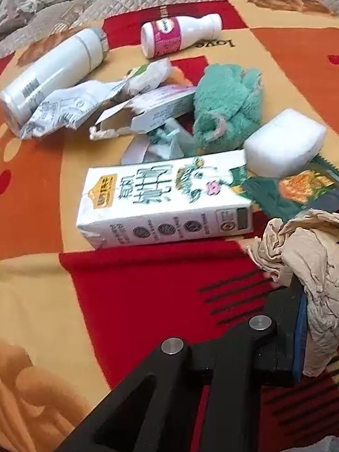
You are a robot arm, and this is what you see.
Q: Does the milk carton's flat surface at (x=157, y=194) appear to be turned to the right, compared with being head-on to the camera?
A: nope
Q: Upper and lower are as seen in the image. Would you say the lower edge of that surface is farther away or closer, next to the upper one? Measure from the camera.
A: closer
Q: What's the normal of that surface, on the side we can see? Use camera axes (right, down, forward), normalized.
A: [-0.24, -0.48, -0.85]
